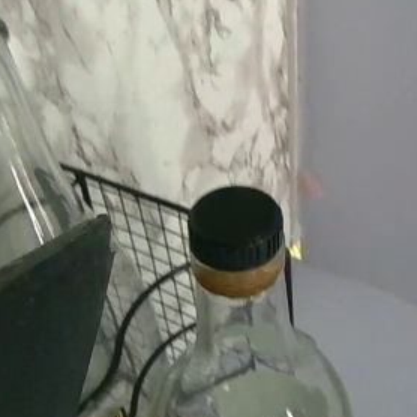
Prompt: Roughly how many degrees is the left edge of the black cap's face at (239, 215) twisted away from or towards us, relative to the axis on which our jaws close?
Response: towards by 1 deg

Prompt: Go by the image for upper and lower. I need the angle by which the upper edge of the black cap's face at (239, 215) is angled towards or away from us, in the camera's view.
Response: away by 44 deg

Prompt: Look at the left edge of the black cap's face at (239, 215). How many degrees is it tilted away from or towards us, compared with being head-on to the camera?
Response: away by 6 deg

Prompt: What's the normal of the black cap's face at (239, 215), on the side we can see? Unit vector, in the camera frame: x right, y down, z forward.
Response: [-0.11, -0.70, -0.71]

